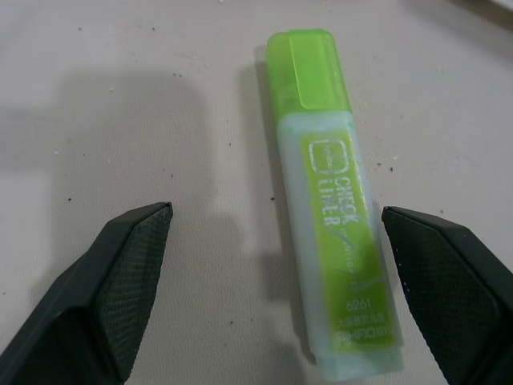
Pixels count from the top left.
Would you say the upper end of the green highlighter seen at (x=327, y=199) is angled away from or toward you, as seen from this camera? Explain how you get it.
Ends: upper (x=295, y=29); lower (x=360, y=379)
Axis, lower to upper (right, down, forward): (-0.12, -0.96, 0.27)
Result: away from me
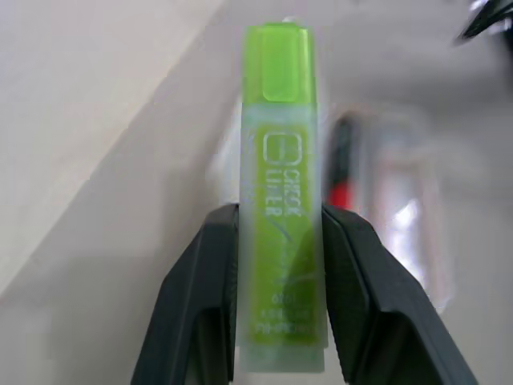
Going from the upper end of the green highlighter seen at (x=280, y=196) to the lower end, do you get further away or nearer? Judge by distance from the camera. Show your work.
Ends: lower (x=283, y=373); upper (x=277, y=22)
Axis, upper to lower (right, down, forward): (0.00, 0.96, -0.27)
Result: nearer
